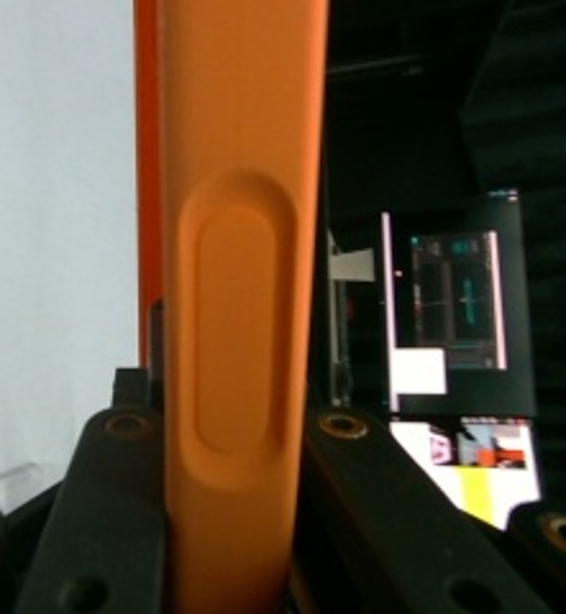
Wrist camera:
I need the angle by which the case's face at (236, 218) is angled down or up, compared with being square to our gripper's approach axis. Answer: 2° down
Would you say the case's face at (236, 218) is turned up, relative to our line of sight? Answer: nope
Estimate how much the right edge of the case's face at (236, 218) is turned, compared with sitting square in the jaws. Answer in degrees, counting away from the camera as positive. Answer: 0
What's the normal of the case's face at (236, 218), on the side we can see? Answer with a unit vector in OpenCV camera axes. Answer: x=0.20, y=0.35, z=-0.92
